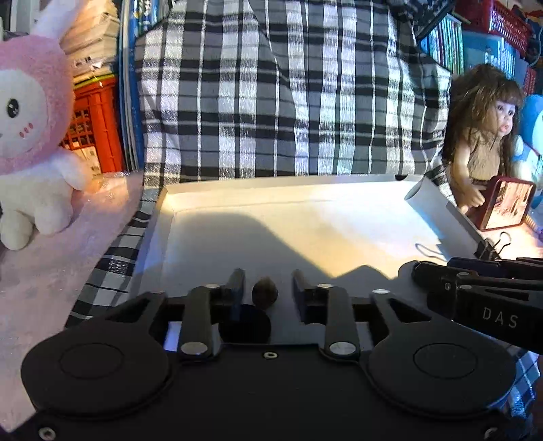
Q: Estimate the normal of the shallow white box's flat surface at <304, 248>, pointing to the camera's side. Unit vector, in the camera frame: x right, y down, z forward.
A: (0.06, -0.74, -0.67)
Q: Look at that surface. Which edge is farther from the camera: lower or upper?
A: Upper
